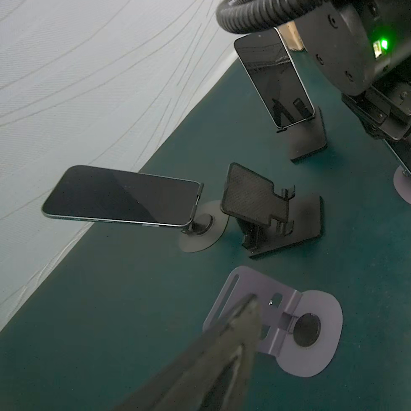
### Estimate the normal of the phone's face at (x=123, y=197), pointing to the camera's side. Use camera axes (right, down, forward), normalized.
x=0.05, y=-0.50, z=-0.86

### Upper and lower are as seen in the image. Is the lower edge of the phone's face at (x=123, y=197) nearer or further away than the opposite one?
nearer

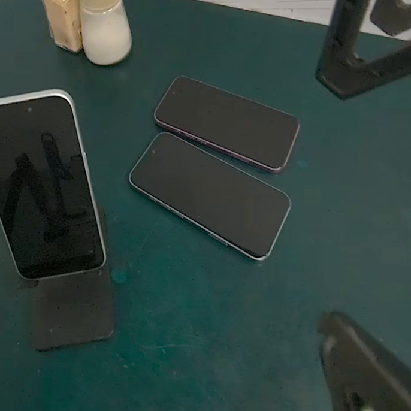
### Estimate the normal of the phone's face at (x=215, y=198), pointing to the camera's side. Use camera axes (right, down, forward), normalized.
x=0.05, y=-0.45, z=-0.89

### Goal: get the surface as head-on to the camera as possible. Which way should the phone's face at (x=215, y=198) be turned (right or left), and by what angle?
turn it left by 4 degrees

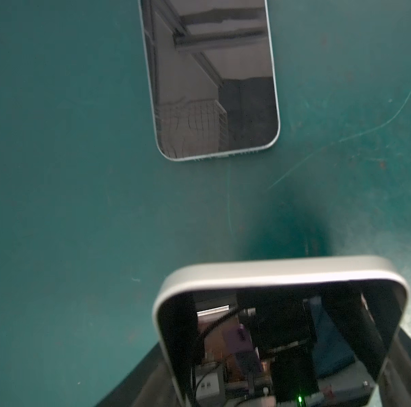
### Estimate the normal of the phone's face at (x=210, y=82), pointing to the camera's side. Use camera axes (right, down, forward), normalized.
x=-0.37, y=0.06, z=-0.93

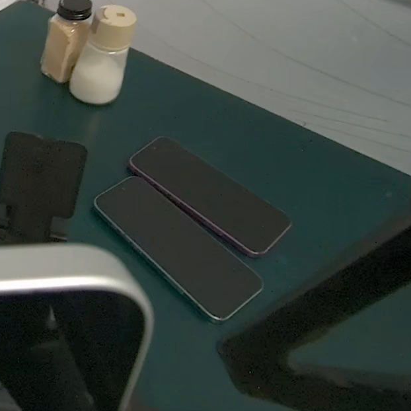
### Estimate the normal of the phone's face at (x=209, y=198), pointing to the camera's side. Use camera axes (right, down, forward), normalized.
x=0.37, y=-0.63, z=-0.68

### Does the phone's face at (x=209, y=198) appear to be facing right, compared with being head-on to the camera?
yes

